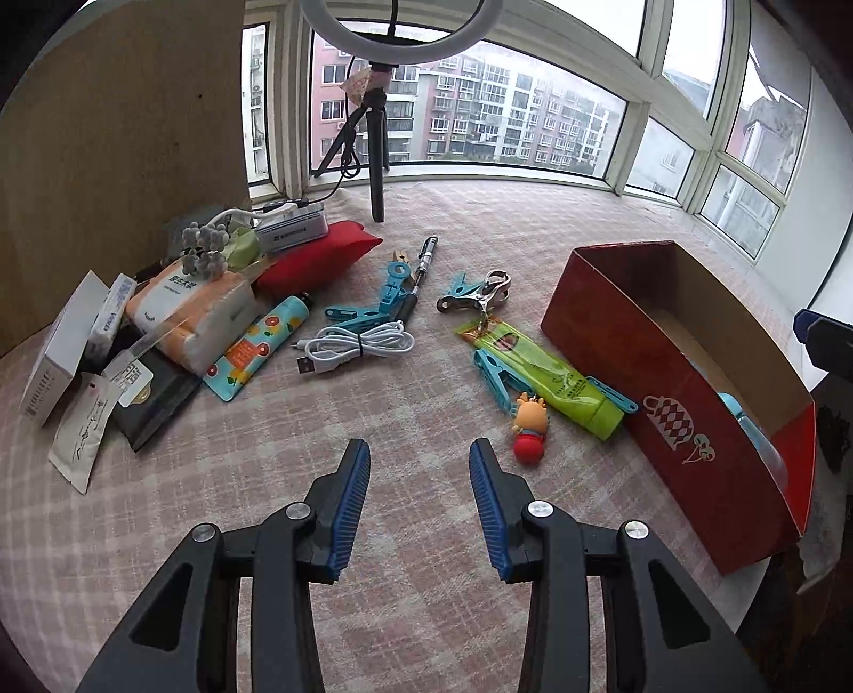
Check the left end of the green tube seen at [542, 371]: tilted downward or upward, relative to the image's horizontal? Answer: Up
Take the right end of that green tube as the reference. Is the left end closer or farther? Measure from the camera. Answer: Farther
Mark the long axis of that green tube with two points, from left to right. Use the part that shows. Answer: [468, 314] and [614, 429]
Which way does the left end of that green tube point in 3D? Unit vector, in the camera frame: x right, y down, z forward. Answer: x=-0.60, y=-0.54, z=0.59
